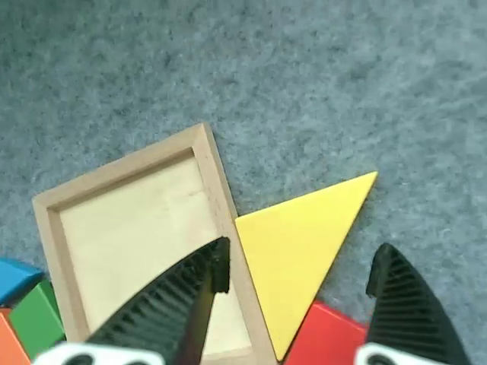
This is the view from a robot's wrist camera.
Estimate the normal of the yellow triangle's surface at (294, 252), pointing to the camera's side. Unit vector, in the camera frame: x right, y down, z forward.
[-0.40, 0.02, -0.92]
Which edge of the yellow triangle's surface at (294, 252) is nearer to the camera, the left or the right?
right
